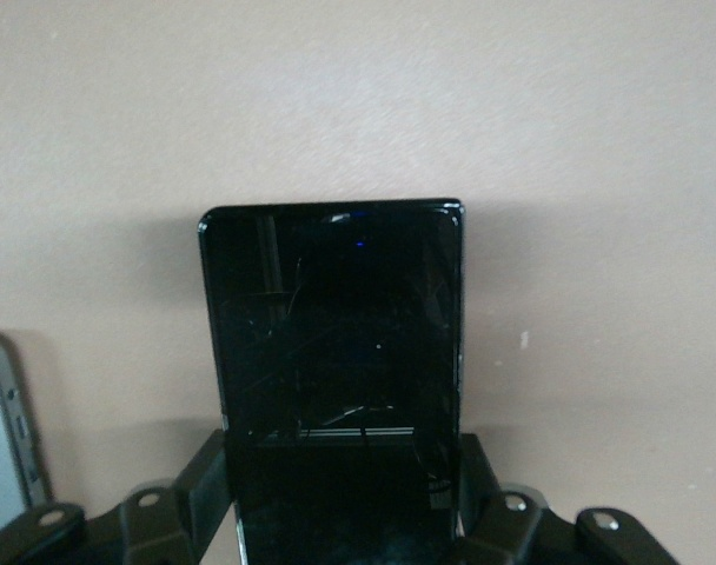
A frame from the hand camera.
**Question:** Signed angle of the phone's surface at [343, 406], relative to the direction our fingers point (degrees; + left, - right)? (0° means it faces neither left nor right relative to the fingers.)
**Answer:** 2

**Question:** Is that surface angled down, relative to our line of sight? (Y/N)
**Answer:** Y

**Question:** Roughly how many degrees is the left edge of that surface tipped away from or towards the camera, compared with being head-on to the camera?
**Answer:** 7 degrees away from the camera.

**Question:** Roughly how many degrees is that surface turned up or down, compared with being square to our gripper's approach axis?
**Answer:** 5 degrees down.

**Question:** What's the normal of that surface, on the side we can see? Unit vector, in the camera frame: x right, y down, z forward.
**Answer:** (-0.08, 0.20, -0.98)

